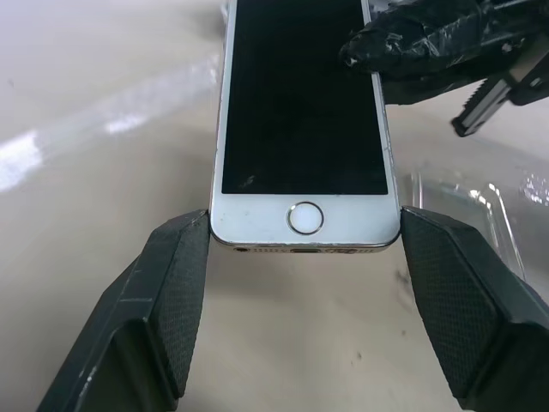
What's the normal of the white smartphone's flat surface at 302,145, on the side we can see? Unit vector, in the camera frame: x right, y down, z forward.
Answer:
x=-0.05, y=-0.34, z=-0.94
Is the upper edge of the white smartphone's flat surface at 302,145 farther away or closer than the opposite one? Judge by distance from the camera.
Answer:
farther away
